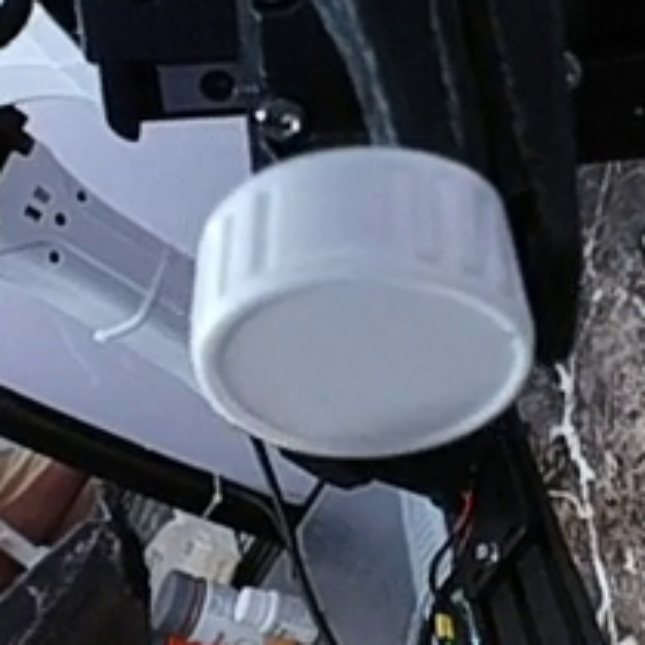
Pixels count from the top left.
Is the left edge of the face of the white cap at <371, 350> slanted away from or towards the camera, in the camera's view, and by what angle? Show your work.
Normal (right, down, forward): (0.00, 0.77, -0.64)
Result: 3 degrees towards

